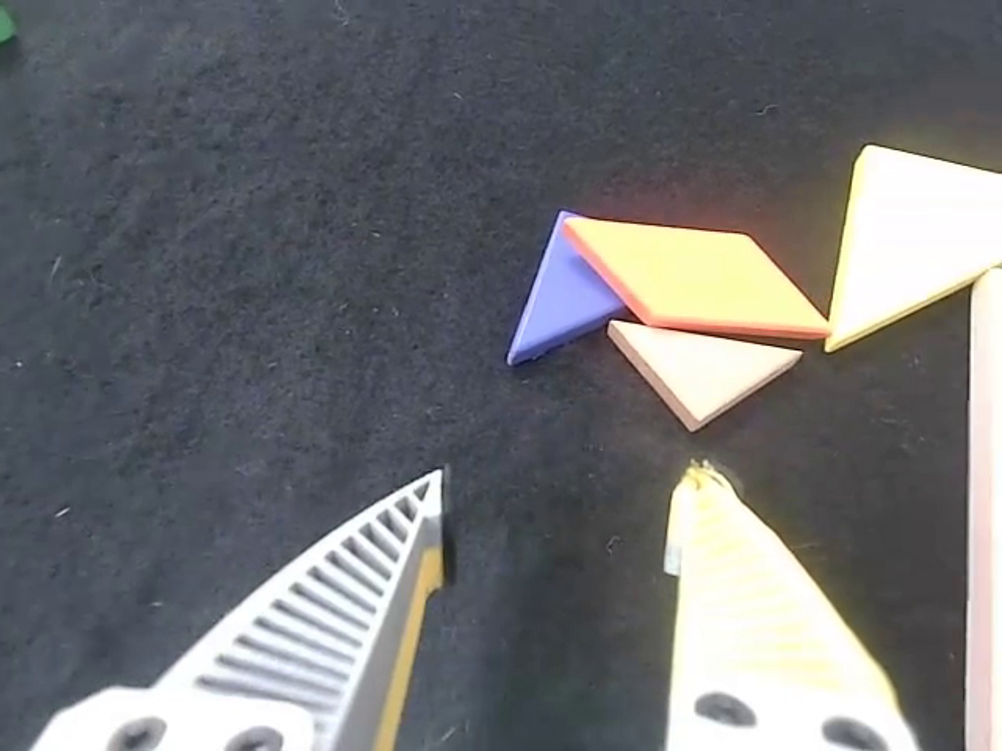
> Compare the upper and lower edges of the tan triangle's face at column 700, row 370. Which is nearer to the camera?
the lower edge
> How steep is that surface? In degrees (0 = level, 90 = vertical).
2°
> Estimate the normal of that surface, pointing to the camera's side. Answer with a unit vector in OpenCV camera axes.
x=-0.01, y=-0.39, z=-0.92
